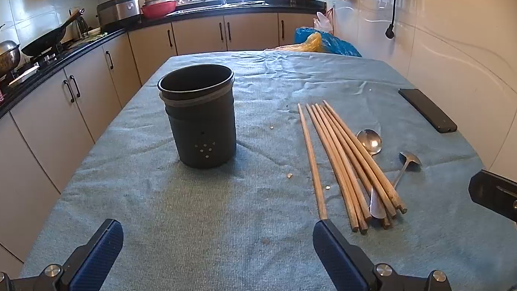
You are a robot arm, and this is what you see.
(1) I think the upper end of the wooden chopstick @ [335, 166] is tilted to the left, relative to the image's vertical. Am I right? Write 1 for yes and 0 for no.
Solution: 1
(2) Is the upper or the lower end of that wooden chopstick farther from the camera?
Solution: Upper.
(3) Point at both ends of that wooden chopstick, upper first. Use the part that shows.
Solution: [307, 104] and [357, 230]
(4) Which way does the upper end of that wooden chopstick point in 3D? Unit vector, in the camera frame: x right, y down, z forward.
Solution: (-0.05, -0.61, 0.79)
